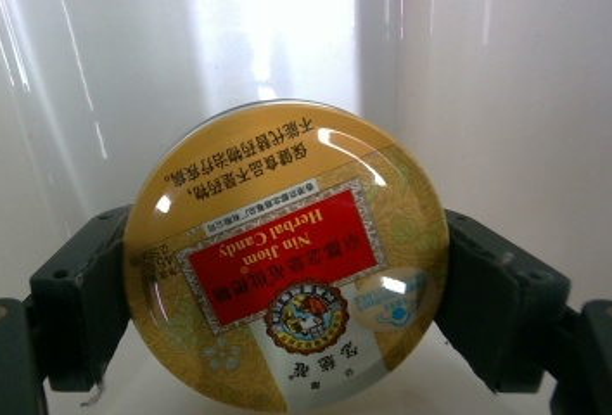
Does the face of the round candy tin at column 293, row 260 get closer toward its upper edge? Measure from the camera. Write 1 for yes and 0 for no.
1
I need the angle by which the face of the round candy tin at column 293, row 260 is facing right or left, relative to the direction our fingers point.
Right by 2°
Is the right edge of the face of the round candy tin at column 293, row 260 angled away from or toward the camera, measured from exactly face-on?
Away
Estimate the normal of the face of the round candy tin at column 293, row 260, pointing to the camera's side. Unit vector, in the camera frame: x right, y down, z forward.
[0.19, 0.18, -0.97]
